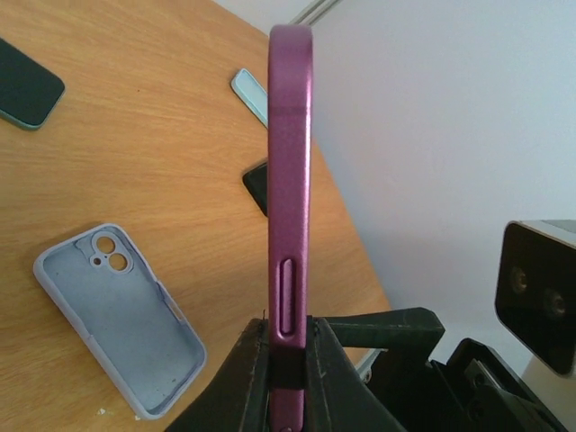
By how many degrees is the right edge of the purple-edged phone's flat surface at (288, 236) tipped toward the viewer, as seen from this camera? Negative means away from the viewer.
2

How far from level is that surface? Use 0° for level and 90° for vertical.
69°

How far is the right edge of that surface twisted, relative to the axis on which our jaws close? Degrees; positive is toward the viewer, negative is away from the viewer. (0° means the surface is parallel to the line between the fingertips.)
1

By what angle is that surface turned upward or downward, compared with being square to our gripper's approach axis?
12° upward

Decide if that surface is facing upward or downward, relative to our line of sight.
Downward

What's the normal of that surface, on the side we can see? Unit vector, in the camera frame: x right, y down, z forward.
(-0.03, 0.25, -0.97)

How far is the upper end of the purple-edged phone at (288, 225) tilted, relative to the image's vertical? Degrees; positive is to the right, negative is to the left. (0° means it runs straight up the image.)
1

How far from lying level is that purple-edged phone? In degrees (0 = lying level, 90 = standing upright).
33°

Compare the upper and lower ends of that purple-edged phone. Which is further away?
The lower end

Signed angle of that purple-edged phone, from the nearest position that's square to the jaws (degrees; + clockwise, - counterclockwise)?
0

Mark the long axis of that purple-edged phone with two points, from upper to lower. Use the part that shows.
(291, 25) and (286, 431)

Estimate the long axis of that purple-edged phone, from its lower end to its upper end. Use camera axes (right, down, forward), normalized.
(0.01, -0.97, -0.24)

